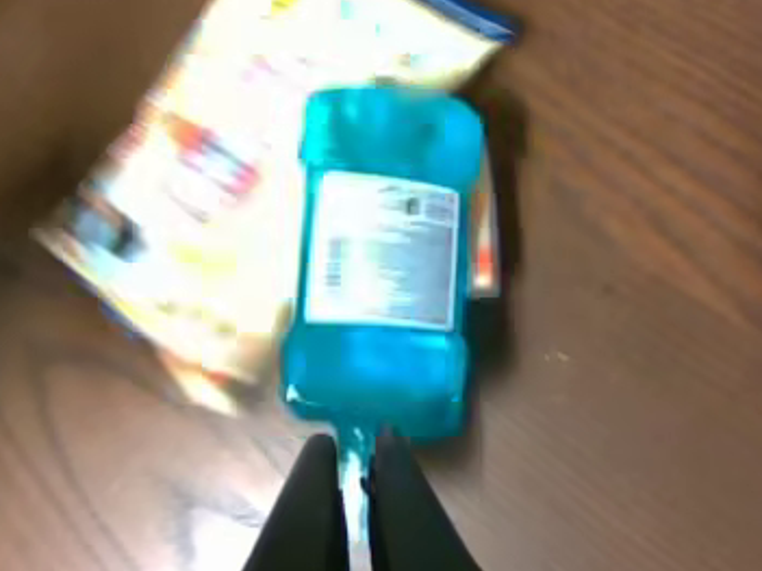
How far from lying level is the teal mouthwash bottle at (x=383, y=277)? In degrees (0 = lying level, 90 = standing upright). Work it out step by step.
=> Ends: upper (x=396, y=87); lower (x=368, y=472)
Axis, lower to upper (right, down, forward): x=0.08, y=-0.98, z=0.18
Up: x=-0.21, y=-0.12, z=-0.97
Result: 4°
